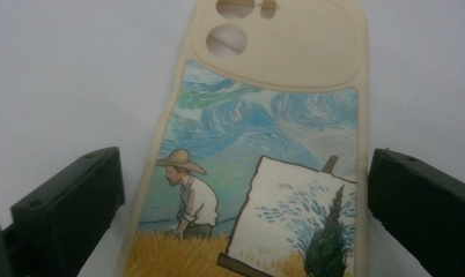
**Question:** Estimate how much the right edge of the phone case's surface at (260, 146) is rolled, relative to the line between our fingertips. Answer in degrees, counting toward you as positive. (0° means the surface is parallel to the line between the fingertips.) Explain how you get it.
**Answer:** Normal (right, down, forward): [0.02, -0.33, -0.94]
Line between the fingertips: [1.00, 0.01, 0.06]
Result: 2

